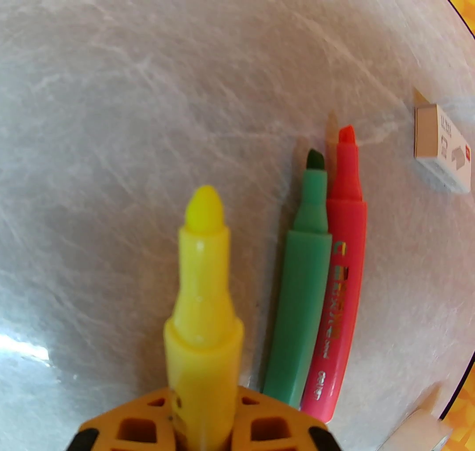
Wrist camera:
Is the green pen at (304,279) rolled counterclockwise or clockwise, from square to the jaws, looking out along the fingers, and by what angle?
5 degrees CW
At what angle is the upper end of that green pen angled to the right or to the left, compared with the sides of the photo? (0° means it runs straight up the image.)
8 degrees right
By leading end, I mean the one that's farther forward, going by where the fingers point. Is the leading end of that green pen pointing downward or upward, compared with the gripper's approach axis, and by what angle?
70 degrees up
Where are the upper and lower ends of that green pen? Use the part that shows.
(315,149) and (277,405)
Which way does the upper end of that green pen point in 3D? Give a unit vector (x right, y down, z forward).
(0.09, -0.99, -0.06)
